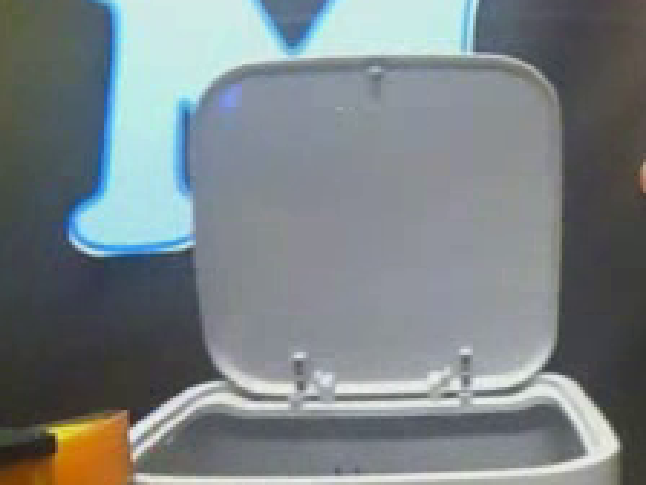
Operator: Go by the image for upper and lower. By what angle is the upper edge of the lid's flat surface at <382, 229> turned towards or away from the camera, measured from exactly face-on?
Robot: 7 degrees towards
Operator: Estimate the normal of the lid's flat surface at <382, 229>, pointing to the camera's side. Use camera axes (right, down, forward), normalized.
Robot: [-0.05, 0.13, -0.99]
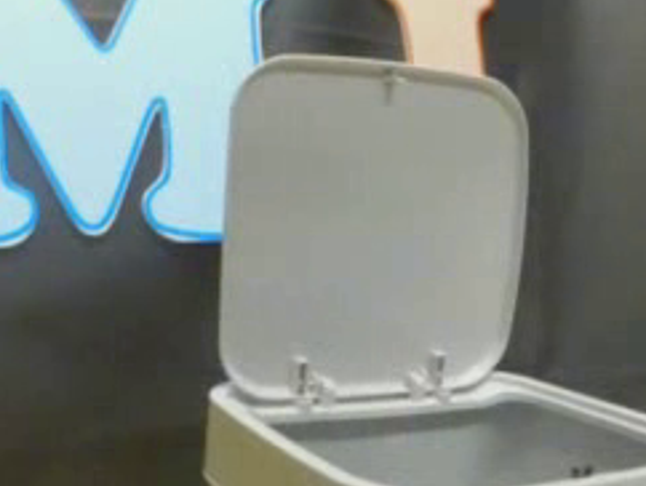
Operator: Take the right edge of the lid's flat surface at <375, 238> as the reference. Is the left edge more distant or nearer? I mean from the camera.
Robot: nearer
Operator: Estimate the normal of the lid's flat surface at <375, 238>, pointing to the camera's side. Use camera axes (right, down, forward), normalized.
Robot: [0.47, 0.05, -0.88]
